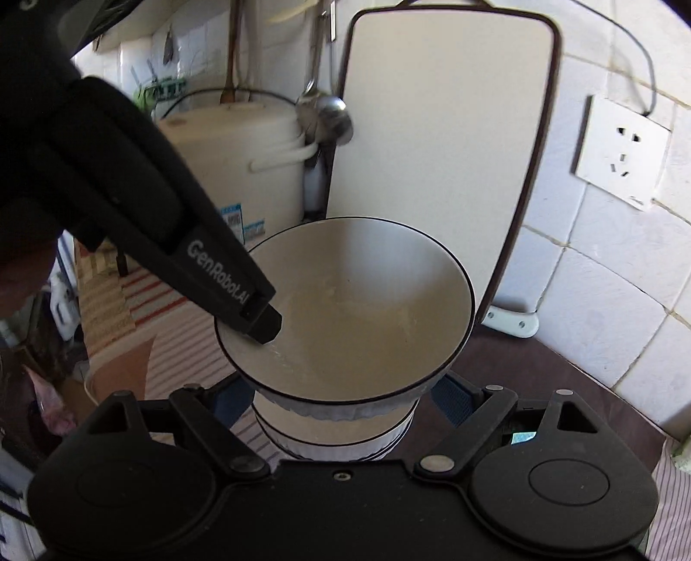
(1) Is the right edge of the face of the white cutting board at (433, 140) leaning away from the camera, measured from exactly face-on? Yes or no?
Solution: No.
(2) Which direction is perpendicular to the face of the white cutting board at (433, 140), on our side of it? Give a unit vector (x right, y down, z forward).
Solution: (-0.71, 0.26, -0.65)
